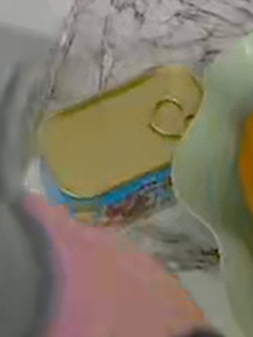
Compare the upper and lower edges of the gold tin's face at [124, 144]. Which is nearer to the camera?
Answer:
lower
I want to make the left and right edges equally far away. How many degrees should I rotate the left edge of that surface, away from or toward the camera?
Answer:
turn it 1 deg toward the camera
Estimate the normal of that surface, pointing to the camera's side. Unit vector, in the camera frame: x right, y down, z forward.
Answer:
(-0.01, -0.46, -0.89)
